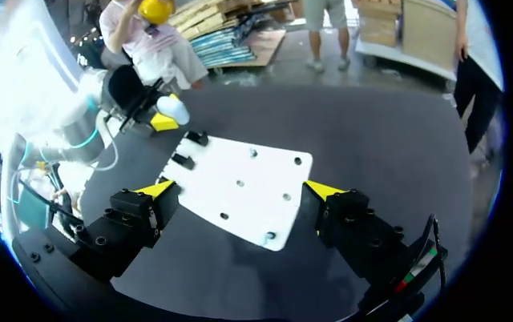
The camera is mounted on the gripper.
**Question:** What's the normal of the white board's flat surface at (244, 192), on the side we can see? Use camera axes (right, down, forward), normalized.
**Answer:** (-0.33, -0.46, -0.83)

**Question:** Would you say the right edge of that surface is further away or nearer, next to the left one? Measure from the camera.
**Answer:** Nearer.

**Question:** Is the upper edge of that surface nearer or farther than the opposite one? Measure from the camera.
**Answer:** Farther.

